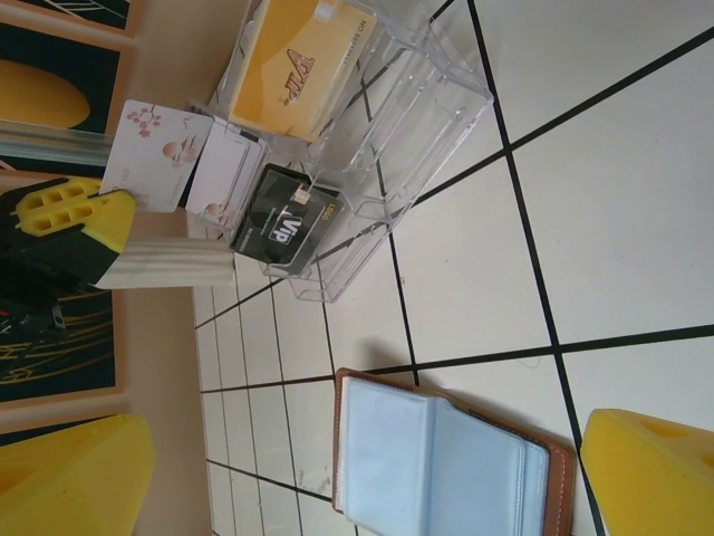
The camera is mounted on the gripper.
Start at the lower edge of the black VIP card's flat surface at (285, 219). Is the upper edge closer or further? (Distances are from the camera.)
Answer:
Closer.
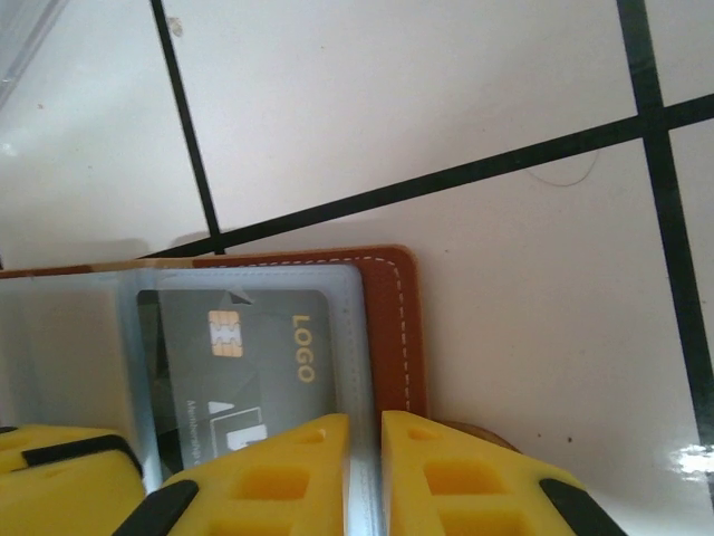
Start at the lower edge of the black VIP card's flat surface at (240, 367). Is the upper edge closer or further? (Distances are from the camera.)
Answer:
Closer.
